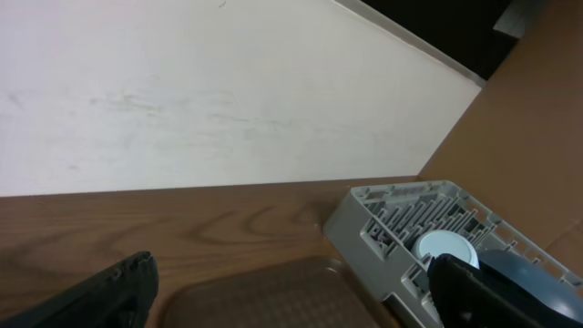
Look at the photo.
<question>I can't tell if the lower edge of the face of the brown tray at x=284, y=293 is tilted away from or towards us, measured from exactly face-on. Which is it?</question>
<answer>Towards us.</answer>
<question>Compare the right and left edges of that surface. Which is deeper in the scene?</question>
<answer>The right edge.</answer>
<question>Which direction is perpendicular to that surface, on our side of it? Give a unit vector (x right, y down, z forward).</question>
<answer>[0.41, -0.79, -0.45]</answer>
